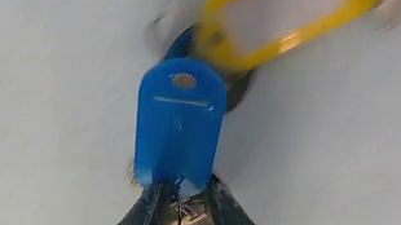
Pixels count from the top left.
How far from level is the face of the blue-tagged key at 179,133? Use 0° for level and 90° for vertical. 1°.
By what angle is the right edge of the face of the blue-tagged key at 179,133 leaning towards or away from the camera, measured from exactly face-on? Towards by 6°.
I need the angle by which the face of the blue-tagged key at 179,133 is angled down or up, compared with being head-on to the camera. Down by 23°.
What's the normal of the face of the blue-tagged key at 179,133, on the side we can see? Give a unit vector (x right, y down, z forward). [-0.06, 0.35, -0.93]
